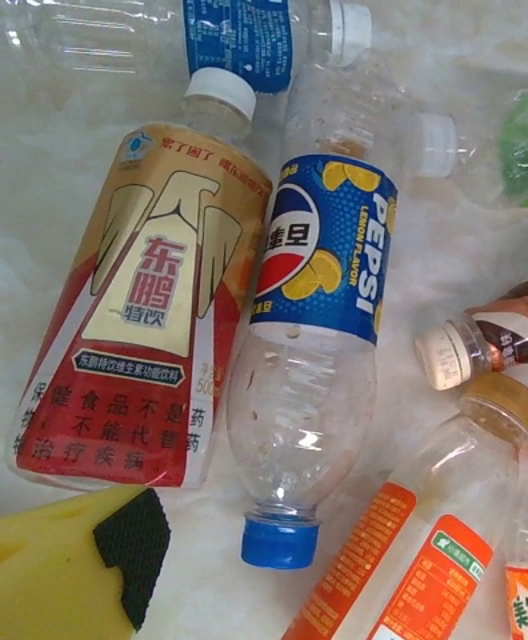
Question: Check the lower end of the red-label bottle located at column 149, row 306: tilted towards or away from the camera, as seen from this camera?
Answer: towards the camera

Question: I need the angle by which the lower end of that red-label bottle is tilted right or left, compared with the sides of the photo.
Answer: 19 deg left

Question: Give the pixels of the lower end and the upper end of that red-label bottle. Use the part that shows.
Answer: column 86, row 490 and column 208, row 136

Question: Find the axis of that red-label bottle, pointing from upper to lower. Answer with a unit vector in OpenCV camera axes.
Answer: x=-0.25, y=0.94, z=-0.25

